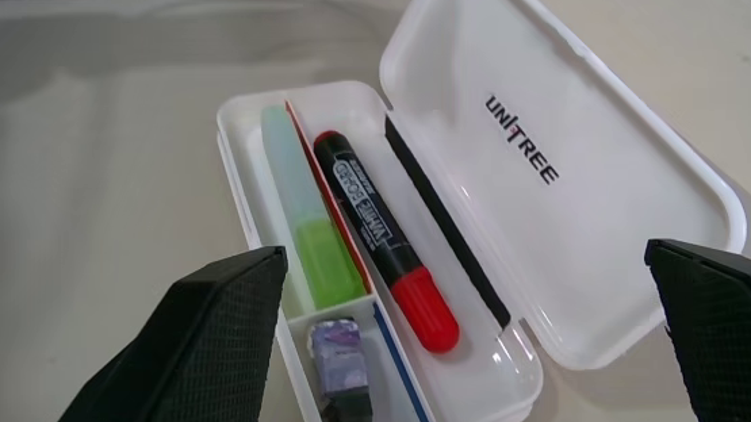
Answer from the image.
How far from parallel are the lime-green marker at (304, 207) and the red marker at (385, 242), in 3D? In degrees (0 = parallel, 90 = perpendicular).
7°

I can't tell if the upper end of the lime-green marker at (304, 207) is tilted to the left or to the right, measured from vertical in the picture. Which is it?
left

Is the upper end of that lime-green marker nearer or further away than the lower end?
further away

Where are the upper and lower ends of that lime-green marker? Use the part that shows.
(267, 107) and (340, 304)

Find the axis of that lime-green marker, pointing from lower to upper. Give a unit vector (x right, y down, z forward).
[-0.34, -0.70, 0.63]

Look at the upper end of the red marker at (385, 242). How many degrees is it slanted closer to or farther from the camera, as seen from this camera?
farther by 32°

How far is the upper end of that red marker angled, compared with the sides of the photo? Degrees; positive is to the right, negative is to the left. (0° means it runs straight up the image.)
-30

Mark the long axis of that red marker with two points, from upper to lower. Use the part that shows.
(322, 133) and (448, 350)

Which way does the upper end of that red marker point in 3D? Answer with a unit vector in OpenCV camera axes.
[-0.43, -0.72, 0.55]

